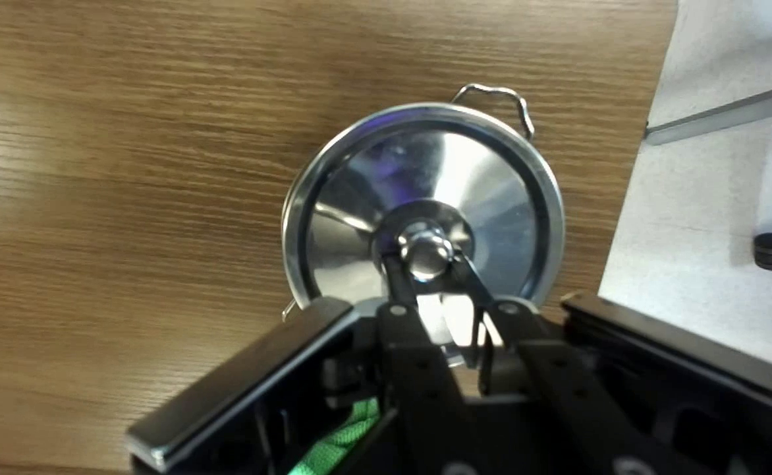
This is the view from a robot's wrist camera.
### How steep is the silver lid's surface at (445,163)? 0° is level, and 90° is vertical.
2°

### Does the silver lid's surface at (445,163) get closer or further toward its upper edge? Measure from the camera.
closer

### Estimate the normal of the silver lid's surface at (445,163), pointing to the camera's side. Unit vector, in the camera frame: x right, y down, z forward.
x=0.04, y=0.34, z=-0.94

